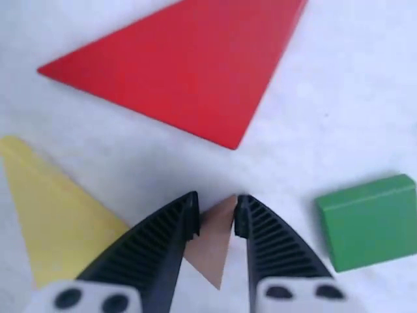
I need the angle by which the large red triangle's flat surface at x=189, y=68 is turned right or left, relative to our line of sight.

Left by 9 deg

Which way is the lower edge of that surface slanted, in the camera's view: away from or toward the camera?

Away

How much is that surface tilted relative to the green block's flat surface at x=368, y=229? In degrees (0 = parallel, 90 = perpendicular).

0 deg

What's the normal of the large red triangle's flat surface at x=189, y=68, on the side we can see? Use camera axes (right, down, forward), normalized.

(-0.09, 0.48, -0.87)

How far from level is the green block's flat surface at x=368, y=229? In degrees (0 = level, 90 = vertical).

2 deg

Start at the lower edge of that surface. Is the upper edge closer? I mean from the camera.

Yes

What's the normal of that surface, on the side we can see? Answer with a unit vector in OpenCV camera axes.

(-0.09, 0.48, -0.87)

